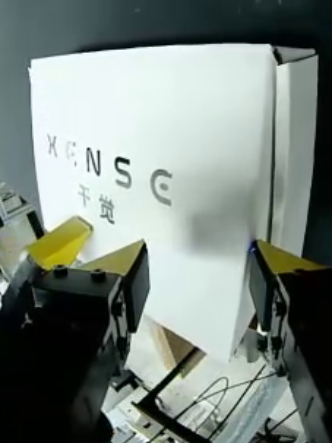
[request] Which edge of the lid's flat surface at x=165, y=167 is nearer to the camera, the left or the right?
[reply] the right edge
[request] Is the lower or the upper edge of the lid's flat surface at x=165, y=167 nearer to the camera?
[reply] the upper edge
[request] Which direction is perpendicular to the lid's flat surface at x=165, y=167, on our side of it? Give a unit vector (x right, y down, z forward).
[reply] x=-0.68, y=0.35, z=-0.65
